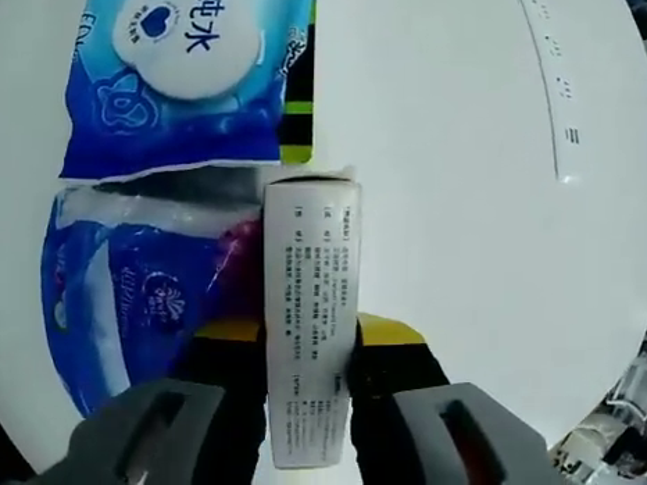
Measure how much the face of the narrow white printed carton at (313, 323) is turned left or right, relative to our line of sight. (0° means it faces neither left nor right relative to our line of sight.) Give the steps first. Normal (right, down, forward): x=0.15, y=0.01, z=-0.99
Result: right by 7°
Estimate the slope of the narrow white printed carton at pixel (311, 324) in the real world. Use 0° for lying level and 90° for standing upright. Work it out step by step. Ends: upper (316, 173); lower (305, 470)
Axis, lower to upper (right, down, forward): x=0.03, y=-1.00, z=-0.01
Up: x=0.20, y=0.17, z=-0.97
Result: 9°
